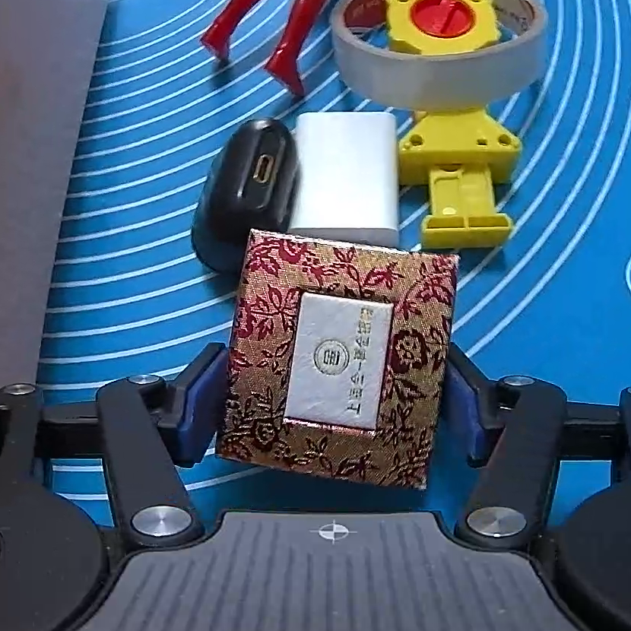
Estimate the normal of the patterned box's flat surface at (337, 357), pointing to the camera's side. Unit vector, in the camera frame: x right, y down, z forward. x=-0.09, y=0.01, z=-1.00
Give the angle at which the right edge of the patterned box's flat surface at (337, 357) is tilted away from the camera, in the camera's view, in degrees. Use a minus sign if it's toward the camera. -3
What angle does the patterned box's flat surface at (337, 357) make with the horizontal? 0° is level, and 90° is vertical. 19°
